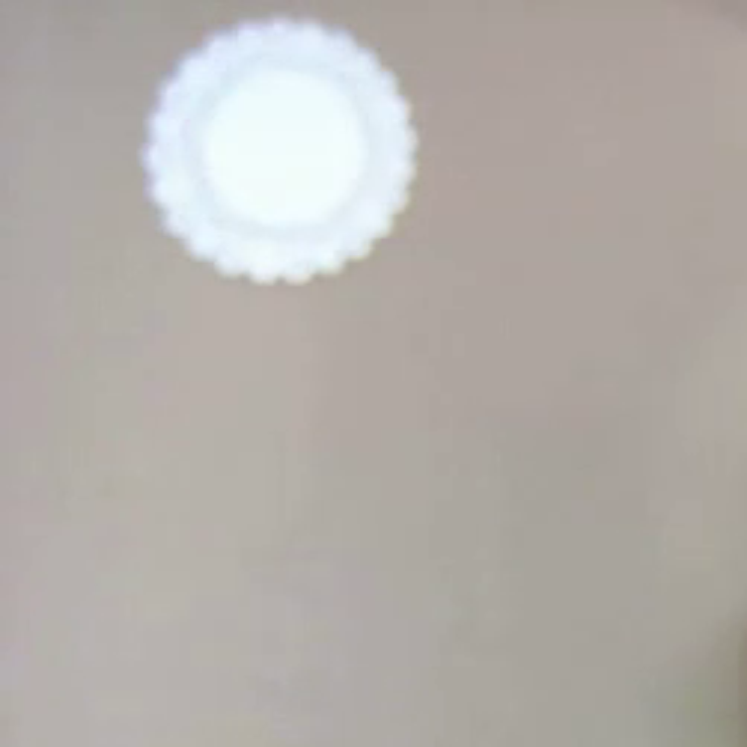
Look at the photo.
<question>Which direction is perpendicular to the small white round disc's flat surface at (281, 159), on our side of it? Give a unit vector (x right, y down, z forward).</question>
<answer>(0.35, -0.23, -0.91)</answer>
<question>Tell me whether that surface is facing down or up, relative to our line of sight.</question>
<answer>up</answer>
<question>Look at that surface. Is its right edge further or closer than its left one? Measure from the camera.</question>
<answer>further</answer>
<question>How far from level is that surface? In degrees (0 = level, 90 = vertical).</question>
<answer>0°</answer>
